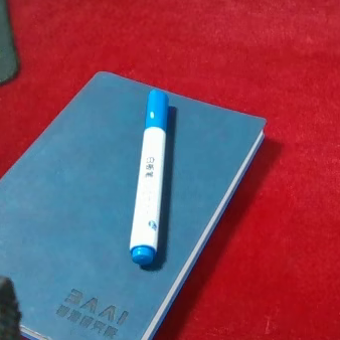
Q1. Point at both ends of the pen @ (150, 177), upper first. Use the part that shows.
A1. (159, 90) and (141, 265)

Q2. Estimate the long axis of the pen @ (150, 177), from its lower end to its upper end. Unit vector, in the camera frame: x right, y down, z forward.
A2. (0.06, -0.77, 0.63)

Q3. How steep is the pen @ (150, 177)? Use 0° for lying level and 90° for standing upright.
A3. 1°.

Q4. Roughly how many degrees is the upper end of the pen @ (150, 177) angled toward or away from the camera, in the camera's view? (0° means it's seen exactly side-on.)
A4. Away from the camera by 39°.

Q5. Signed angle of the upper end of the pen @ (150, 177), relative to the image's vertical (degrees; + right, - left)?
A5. 6

